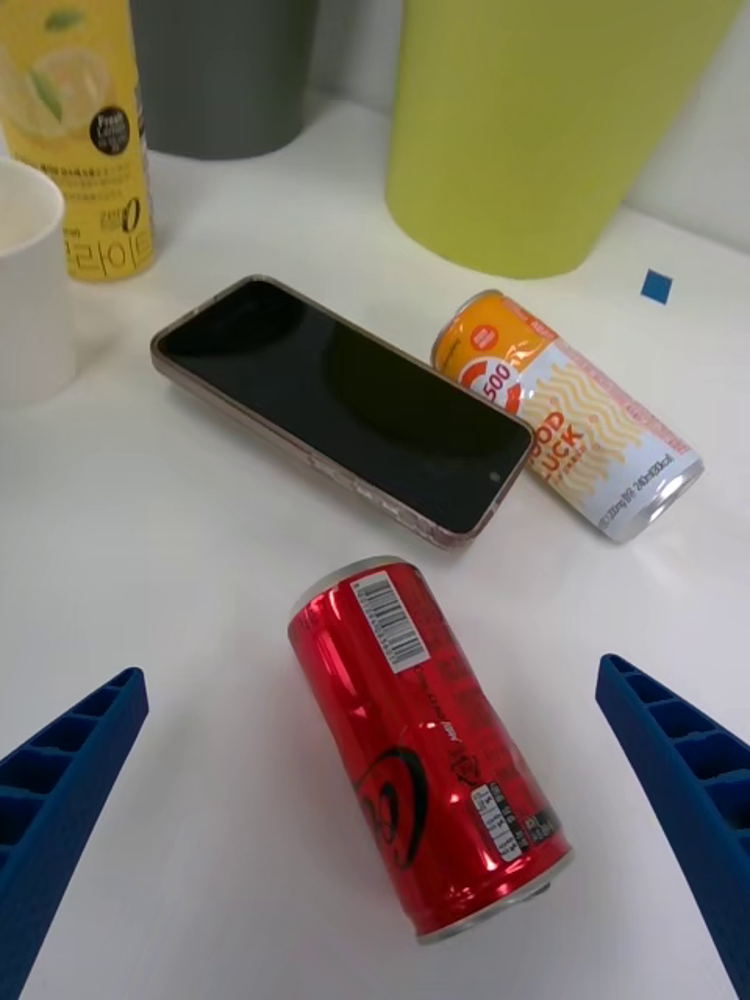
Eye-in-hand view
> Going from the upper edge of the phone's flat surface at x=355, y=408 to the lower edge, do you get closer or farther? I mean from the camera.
closer
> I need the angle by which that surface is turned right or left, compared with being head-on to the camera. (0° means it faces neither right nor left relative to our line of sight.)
right by 12°
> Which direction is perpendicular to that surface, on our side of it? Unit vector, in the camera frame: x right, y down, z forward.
[0.18, -0.58, -0.80]
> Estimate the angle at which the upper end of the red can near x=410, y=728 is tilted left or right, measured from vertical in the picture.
left by 25°
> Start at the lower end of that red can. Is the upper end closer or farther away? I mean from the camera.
farther away
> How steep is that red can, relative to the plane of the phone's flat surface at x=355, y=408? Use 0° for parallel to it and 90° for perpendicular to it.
1°
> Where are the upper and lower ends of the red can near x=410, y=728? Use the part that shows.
x=338, y=571 and x=497, y=917
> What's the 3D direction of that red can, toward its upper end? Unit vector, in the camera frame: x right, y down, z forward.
[-0.41, -0.79, 0.46]
